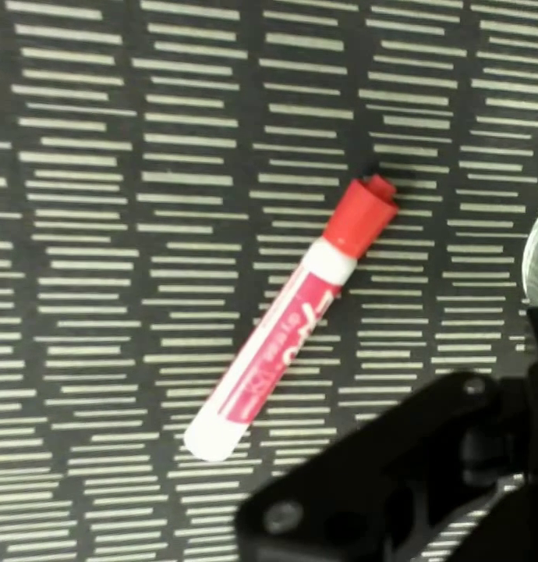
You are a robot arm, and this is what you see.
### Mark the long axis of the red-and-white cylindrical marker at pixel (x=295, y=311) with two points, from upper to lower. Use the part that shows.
(x=383, y=179) and (x=197, y=457)

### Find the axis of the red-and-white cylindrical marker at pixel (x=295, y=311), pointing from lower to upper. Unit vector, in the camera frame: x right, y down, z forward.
[0.50, -0.80, -0.32]

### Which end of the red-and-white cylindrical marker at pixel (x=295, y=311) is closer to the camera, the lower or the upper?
Upper.

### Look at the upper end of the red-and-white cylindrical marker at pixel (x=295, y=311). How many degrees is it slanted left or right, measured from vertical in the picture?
34 degrees right.

